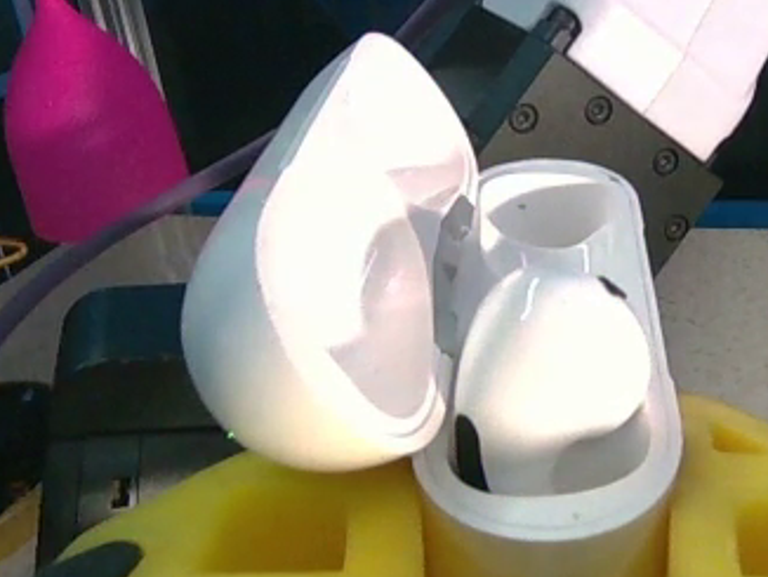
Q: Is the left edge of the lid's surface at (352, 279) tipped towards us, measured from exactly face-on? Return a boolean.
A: True
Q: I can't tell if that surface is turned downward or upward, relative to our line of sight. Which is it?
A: Up.
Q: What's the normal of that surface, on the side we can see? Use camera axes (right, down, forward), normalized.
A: x=0.77, y=-0.45, z=-0.46
